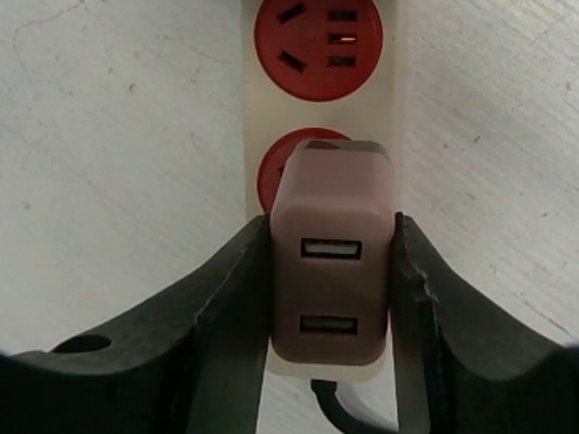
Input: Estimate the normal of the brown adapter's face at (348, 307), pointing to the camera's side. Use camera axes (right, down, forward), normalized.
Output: (-0.17, 0.35, -0.92)
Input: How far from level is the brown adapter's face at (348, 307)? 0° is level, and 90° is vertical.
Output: 4°
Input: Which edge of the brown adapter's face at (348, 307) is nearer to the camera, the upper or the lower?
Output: upper
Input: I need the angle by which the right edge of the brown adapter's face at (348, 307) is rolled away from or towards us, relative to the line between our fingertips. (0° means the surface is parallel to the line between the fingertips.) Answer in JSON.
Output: {"direction": "towards", "degrees": 4}
